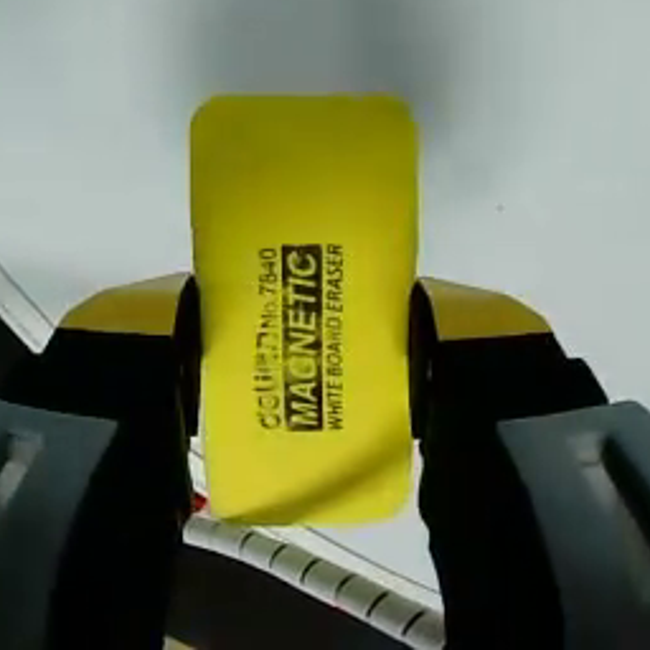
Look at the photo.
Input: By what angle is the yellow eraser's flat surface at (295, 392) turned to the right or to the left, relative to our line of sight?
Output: Right by 1°.
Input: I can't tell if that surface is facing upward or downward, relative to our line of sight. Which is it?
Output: Down.
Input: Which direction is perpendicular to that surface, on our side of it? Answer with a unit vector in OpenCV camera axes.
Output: [0.07, 0.35, -0.93]
